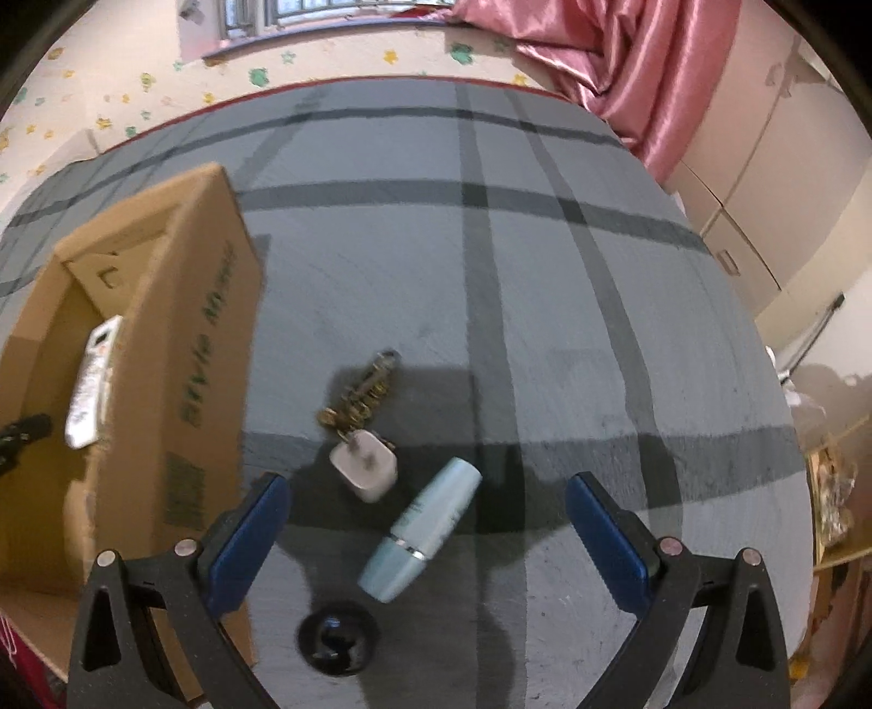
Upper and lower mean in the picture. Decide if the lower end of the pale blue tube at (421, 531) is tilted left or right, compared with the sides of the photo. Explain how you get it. Ends: lower (372, 597); upper (468, 462)
Result: left
